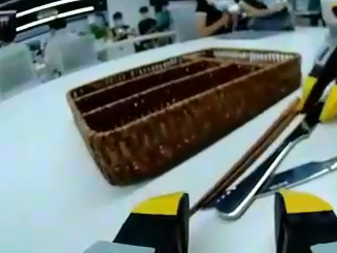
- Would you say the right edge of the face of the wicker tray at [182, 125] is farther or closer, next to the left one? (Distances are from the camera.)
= farther
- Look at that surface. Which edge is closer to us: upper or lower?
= the upper edge
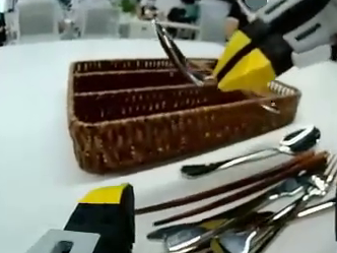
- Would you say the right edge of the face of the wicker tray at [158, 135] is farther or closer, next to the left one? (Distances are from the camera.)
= farther
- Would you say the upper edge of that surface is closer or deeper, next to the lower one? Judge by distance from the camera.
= closer
